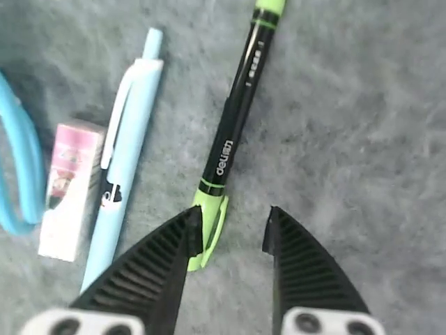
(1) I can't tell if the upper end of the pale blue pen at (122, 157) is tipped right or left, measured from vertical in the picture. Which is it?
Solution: Right.
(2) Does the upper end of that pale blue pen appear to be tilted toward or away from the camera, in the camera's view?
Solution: Toward.
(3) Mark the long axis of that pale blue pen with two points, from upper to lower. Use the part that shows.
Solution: (150, 27) and (93, 292)
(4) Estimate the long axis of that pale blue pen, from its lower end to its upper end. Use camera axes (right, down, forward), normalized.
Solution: x=0.28, y=-0.93, z=-0.24
